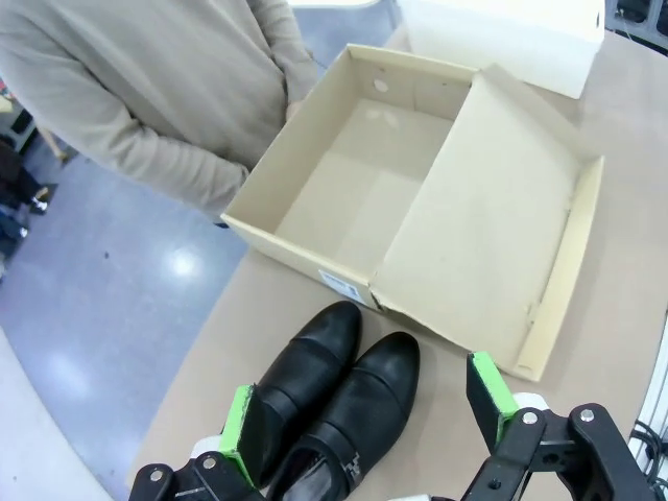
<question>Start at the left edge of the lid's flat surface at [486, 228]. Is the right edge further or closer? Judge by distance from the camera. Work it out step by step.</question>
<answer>Normal (right, down, forward): x=0.26, y=-0.11, z=-0.96
Result: Further.</answer>
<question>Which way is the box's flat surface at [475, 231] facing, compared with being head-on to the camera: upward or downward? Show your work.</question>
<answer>Normal (right, down, forward): x=0.26, y=-0.11, z=-0.96
Result: Upward.</answer>
